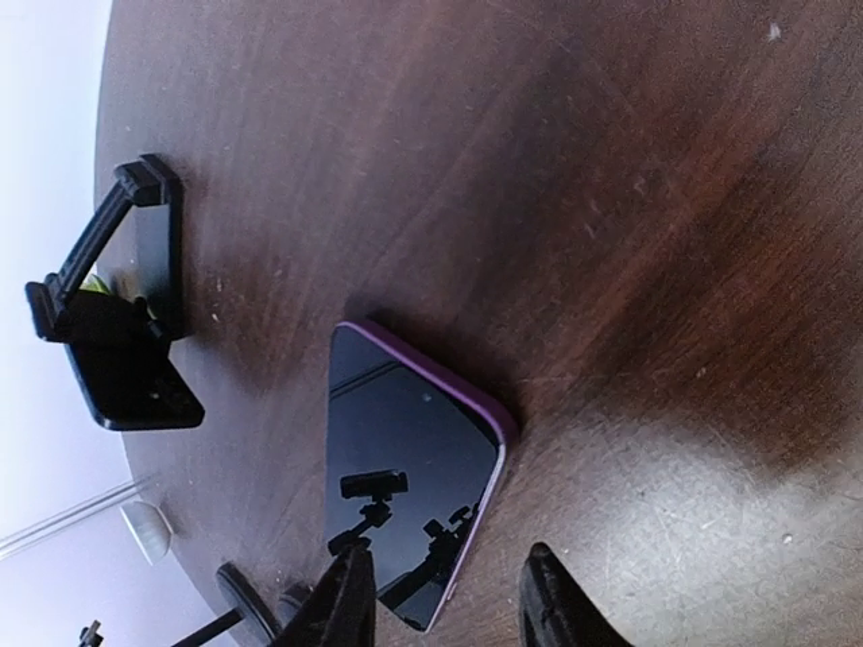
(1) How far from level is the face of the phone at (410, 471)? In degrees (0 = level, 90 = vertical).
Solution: 1°
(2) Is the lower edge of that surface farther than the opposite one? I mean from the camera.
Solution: Yep
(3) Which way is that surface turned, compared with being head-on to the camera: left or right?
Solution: Left
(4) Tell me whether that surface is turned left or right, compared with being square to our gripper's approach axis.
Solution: Left
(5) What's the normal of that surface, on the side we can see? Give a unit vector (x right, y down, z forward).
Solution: x=-0.63, y=0.29, z=-0.72
